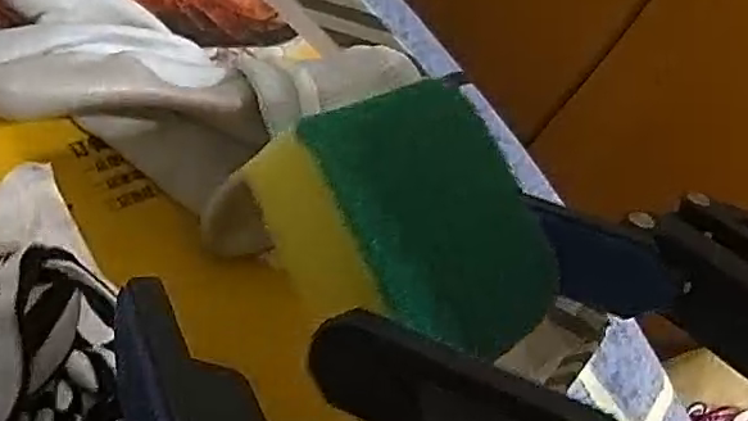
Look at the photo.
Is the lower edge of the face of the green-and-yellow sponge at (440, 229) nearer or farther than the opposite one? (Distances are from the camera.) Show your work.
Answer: Normal (right, down, forward): [0.63, -0.37, -0.68]
Result: Nearer
